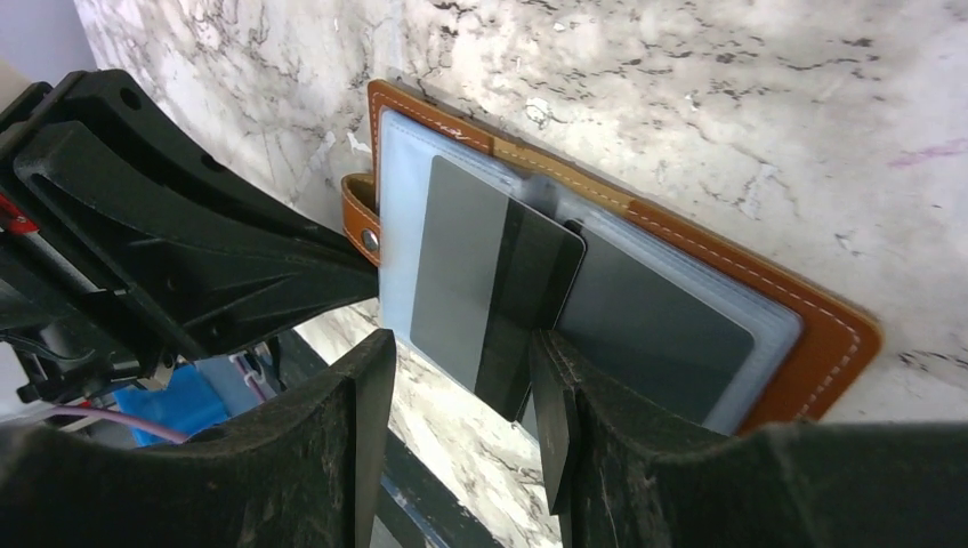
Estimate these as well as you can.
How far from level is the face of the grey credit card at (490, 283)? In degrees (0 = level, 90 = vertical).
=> 4°
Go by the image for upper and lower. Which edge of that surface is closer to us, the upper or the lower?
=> upper
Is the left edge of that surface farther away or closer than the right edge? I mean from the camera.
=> farther away
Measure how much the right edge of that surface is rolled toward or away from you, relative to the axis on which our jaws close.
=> 42° toward
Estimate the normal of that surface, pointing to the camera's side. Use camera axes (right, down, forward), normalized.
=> x=-0.66, y=0.39, z=-0.65
